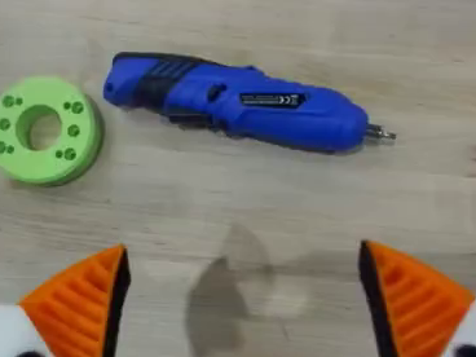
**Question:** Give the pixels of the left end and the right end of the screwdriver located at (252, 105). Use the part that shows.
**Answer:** (105, 73) and (396, 137)

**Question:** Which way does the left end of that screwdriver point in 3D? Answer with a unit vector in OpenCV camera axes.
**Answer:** [-0.96, -0.23, 0.16]

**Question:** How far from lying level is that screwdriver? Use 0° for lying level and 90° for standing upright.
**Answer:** 3°

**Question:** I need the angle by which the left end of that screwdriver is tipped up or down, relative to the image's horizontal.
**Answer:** up by 12°

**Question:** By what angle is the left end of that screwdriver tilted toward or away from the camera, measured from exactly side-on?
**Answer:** away from the camera by 10°

